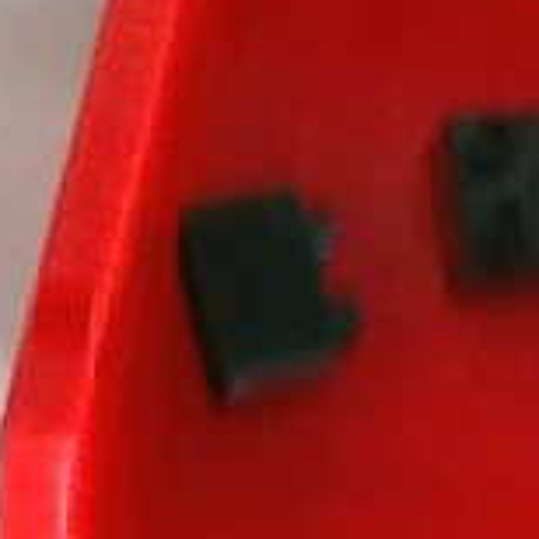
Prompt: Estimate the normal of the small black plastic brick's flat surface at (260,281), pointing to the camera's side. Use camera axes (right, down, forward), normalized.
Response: [0.06, -0.33, -0.94]

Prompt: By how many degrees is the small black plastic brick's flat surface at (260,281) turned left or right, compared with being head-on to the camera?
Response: 3° right.

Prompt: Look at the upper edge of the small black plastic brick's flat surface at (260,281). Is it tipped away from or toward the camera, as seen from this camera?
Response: Away.

